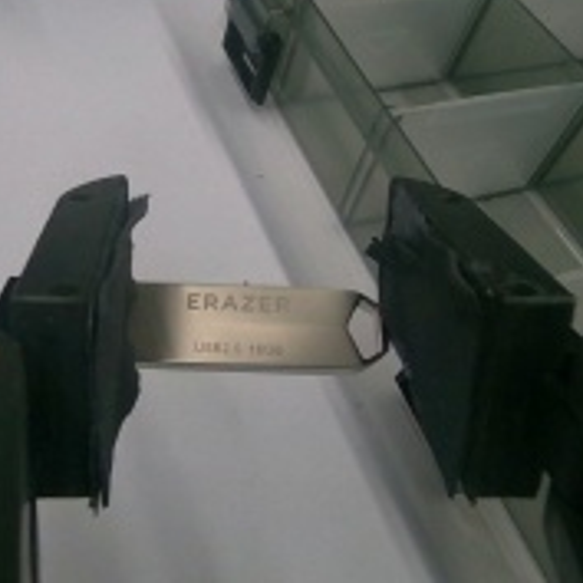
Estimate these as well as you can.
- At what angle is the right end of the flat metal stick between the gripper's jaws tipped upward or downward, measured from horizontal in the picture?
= down by 2 degrees
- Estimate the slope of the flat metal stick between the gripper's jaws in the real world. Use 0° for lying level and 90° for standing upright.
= 8 degrees
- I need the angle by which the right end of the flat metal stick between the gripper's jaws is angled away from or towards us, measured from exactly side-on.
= away by 3 degrees
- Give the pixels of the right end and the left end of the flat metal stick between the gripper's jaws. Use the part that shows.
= (387,335) and (134,324)
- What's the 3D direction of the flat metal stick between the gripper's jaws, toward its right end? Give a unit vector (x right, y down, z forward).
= x=1.00, y=0.03, z=0.09
